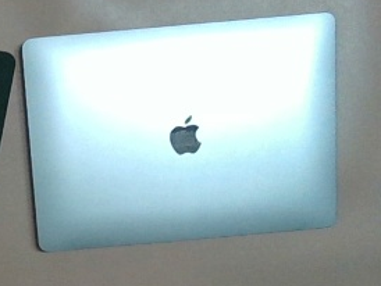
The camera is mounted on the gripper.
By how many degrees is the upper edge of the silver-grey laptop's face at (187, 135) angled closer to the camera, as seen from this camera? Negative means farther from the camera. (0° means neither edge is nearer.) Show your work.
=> Normal (right, down, forward): (0.31, 0.02, -0.95)
Result: 1
